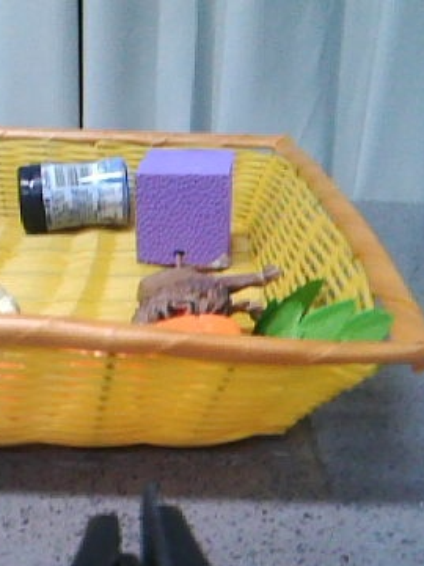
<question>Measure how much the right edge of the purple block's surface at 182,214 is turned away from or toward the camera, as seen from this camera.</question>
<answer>Toward by 5 degrees.</answer>
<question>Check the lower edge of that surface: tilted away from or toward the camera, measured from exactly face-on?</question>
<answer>Away.</answer>
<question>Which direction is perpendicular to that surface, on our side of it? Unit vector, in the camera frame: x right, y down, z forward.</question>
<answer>[-0.05, 0.39, -0.92]</answer>
